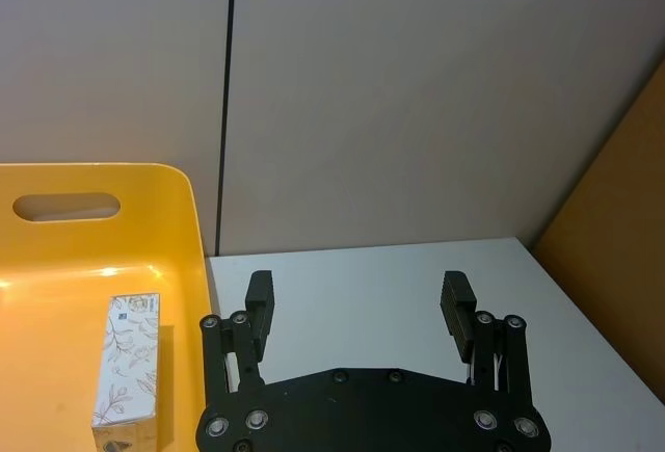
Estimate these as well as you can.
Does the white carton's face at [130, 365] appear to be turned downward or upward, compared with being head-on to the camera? Up
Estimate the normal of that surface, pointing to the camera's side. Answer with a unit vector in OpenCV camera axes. [0.21, -0.75, -0.63]
